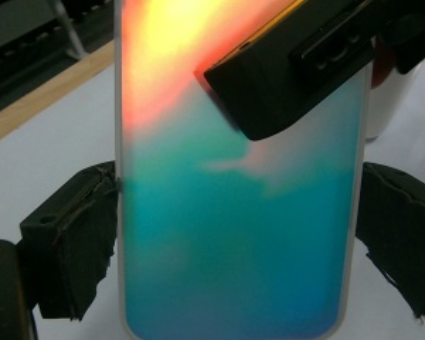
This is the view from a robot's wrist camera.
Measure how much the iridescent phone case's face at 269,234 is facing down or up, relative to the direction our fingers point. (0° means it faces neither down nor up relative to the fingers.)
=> Up by 7 degrees
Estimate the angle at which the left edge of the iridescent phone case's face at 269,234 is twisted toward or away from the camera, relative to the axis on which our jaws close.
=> Away by 1 degree
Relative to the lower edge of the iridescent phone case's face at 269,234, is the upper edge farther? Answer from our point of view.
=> No
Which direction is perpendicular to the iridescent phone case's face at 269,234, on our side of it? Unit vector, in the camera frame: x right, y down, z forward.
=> x=0.00, y=0.17, z=-0.98
